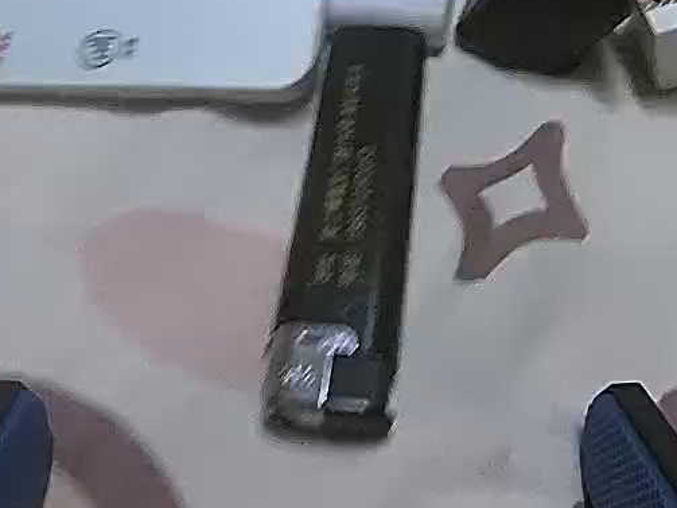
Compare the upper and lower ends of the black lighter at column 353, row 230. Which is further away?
upper
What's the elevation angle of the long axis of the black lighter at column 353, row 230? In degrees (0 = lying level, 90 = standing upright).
1°
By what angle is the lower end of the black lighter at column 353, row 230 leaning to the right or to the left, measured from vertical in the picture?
7° left
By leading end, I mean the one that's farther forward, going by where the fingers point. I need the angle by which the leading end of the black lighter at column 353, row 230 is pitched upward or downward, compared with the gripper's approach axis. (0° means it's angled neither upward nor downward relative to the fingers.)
41° up
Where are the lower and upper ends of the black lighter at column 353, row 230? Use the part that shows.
column 327, row 437 and column 377, row 23
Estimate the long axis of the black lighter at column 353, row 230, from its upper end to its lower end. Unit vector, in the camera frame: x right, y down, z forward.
(-0.11, 0.87, -0.48)
